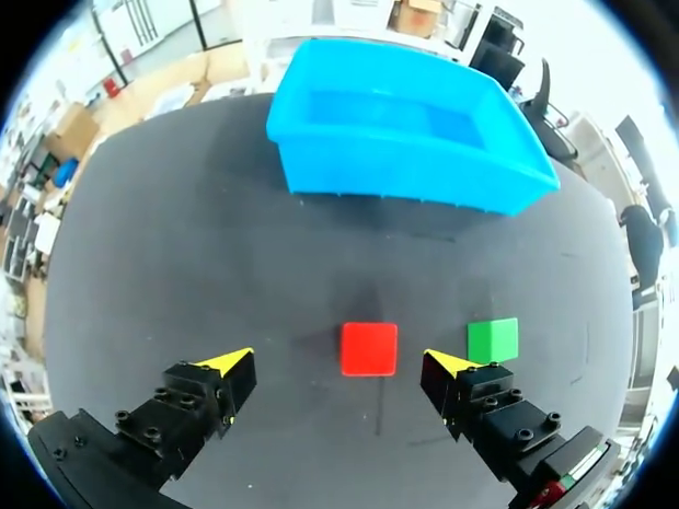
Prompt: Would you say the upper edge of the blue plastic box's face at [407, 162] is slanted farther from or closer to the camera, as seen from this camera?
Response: Closer to the camera

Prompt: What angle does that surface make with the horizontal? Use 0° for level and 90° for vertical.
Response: 86°

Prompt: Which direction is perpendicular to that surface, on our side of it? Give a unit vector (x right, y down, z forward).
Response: [-0.02, 0.97, -0.25]

